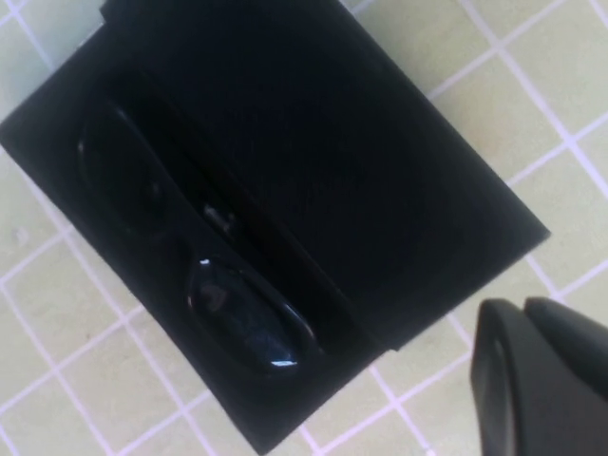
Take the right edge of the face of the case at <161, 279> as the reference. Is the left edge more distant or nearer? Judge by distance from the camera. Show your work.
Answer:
Normal (right, down, forward): (-0.28, 0.13, -0.95)
Result: more distant
